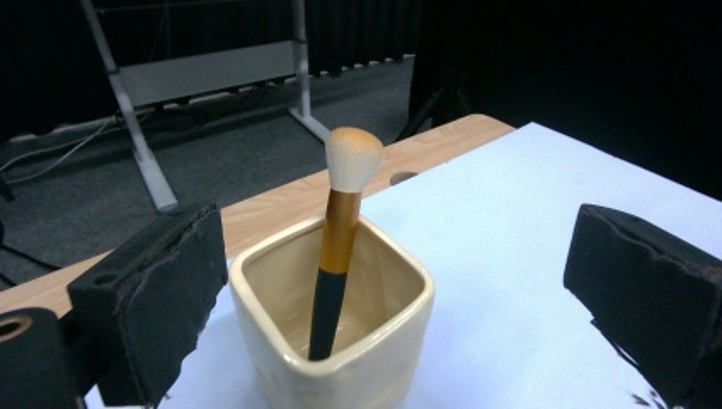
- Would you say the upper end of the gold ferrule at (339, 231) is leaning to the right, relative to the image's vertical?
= Yes
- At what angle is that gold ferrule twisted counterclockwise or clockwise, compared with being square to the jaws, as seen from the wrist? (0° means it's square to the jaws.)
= CW by 9 degrees
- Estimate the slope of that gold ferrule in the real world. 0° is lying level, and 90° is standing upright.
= 66 degrees
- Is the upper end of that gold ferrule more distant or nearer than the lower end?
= Nearer
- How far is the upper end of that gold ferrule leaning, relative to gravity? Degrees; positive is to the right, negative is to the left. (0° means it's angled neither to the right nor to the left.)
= 9
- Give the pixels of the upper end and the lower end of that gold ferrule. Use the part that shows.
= (345, 190) and (332, 273)
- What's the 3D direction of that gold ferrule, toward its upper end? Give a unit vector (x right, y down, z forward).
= (0.16, -0.95, -0.28)
